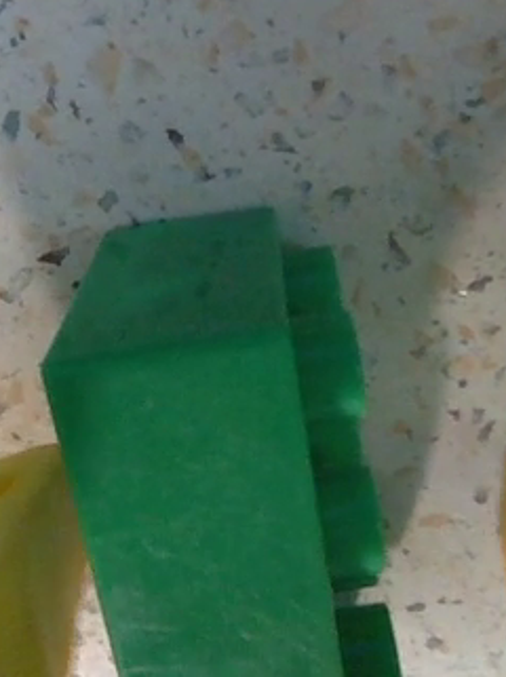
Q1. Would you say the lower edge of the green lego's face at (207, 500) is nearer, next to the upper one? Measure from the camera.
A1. no

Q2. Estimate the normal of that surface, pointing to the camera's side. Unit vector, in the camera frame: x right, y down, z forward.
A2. x=0.00, y=0.44, z=-0.90

